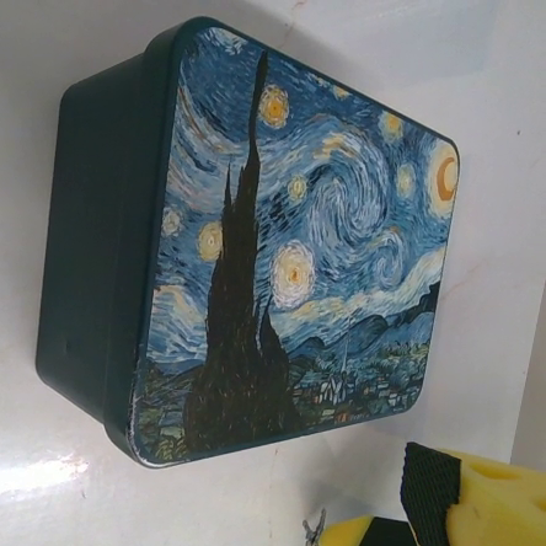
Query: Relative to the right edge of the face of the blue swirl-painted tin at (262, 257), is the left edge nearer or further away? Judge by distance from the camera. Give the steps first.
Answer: Normal (right, down, forward): (0.75, 0.12, -0.65)
Result: Nearer.
